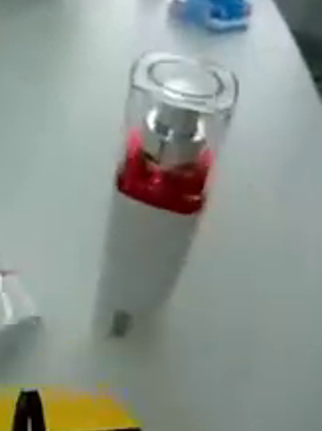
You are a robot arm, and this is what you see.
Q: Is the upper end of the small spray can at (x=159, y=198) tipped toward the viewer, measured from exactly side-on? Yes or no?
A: yes
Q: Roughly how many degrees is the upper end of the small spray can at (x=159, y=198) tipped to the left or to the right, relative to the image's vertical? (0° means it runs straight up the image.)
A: 14° right
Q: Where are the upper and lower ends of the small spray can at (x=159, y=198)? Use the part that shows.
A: (x=187, y=58) and (x=119, y=337)
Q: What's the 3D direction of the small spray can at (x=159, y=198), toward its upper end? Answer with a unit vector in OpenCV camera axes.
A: (0.21, -0.78, -0.59)
